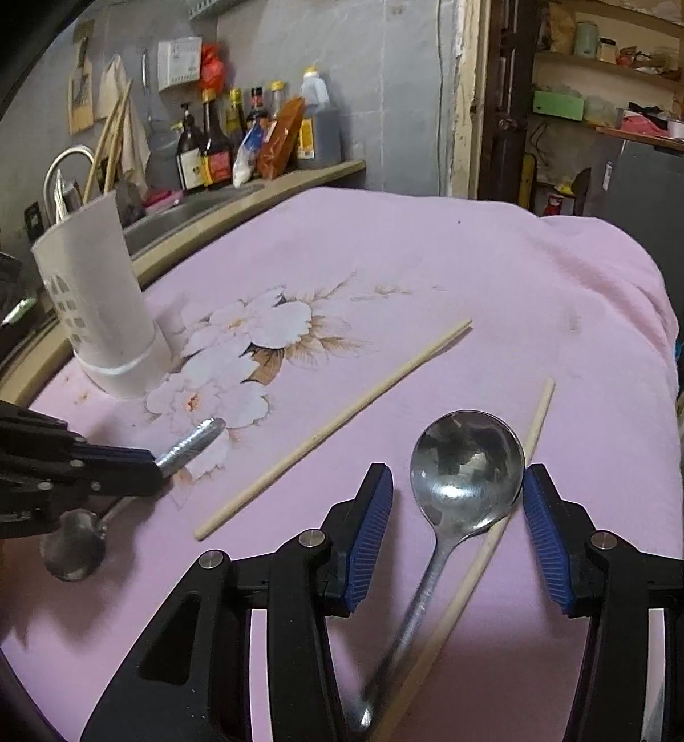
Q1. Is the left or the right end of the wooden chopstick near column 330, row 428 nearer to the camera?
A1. Left

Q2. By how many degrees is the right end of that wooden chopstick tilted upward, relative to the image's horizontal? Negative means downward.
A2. 38

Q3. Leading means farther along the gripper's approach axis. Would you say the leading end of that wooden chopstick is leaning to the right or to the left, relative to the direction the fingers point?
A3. Right

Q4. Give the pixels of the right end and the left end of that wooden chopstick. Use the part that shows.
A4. column 472, row 321 and column 196, row 539

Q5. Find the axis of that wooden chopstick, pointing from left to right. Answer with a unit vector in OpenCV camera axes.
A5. [0.78, -0.53, 0.34]

